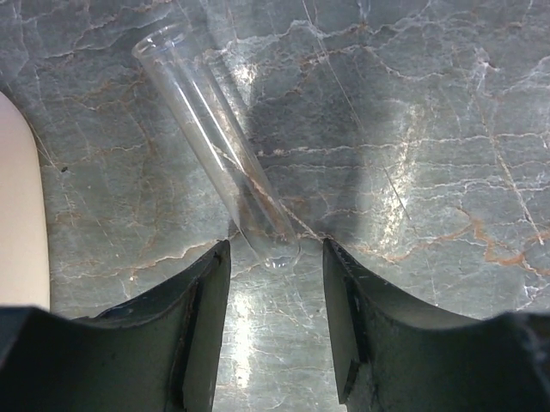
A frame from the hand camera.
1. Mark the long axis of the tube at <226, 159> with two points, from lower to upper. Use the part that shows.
<286, 270> and <158, 30>
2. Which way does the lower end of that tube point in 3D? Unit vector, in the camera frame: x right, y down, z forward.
[0.43, 0.84, 0.33]
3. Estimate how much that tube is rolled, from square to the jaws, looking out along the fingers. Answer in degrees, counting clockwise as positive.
-28
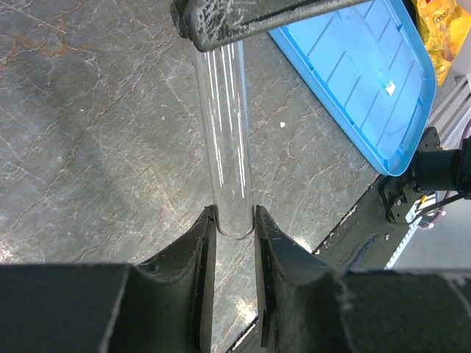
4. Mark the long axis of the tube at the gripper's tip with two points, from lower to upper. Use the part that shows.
<236, 239> and <218, 43>
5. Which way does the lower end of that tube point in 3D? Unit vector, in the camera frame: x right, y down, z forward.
[0.08, 0.91, 0.40]
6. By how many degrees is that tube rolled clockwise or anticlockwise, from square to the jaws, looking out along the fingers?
5° anticlockwise.
